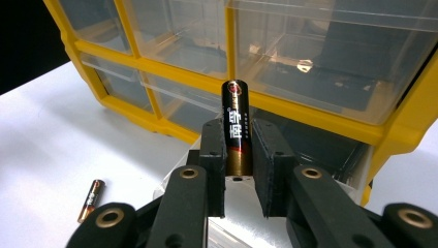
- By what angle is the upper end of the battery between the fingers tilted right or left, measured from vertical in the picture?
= Left by 4 deg.
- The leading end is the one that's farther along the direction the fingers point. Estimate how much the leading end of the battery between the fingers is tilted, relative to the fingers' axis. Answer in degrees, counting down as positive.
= -49
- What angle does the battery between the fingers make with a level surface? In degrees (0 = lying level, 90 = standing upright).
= 22 deg.
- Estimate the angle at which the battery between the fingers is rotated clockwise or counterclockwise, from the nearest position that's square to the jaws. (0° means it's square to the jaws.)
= Counterclockwise by 3 deg.
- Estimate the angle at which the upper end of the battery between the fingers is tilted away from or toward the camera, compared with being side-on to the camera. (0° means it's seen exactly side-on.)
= Away from the camera by 22 deg.
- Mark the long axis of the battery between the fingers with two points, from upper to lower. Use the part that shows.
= (234, 80) and (241, 175)
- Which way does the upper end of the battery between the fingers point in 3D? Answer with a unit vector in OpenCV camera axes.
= (-0.03, -0.92, 0.38)
